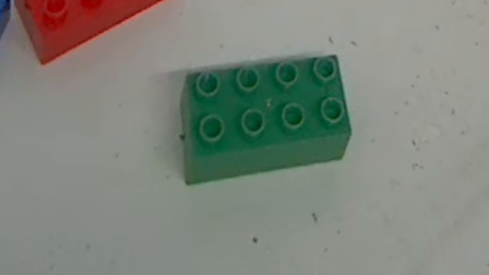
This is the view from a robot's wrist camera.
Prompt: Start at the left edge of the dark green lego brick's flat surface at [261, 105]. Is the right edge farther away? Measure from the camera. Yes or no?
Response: Yes.

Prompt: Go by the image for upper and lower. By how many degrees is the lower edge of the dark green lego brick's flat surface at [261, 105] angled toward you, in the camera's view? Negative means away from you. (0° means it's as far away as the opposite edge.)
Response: 23

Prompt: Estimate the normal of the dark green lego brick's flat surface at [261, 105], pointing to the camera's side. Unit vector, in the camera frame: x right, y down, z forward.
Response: (0.13, -0.37, -0.92)

